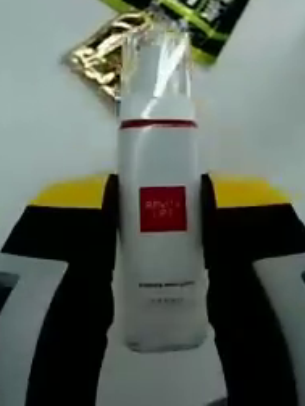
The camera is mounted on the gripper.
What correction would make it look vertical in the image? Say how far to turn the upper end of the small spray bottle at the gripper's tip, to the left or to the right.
turn it 2° right
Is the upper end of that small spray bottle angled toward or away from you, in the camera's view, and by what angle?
3° away
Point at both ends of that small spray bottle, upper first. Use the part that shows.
(153, 21) and (165, 351)
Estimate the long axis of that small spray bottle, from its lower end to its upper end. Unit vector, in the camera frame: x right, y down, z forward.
x=-0.03, y=-1.00, z=0.01
